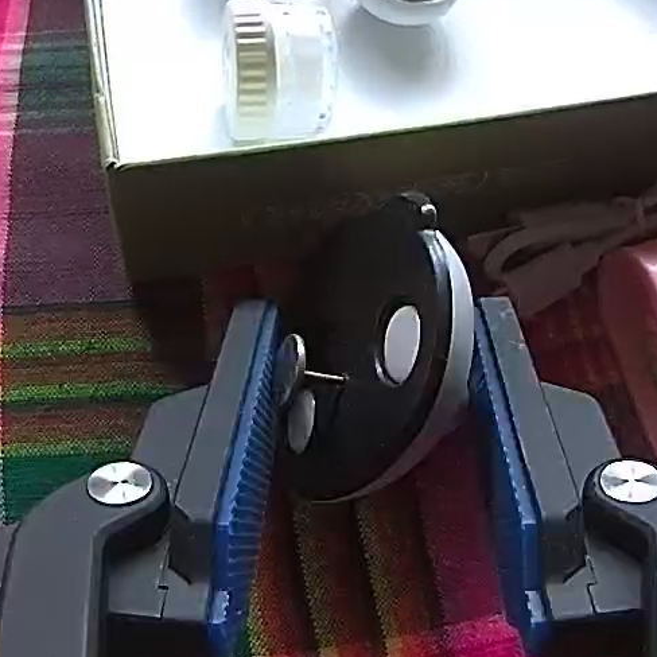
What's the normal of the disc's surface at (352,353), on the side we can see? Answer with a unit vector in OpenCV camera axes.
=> [-0.75, -0.17, -0.64]
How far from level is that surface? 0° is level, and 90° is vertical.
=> 55 deg.
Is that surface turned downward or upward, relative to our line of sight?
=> Up.
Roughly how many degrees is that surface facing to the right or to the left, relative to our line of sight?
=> 48 deg left.
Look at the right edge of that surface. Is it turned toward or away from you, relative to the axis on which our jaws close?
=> Toward.
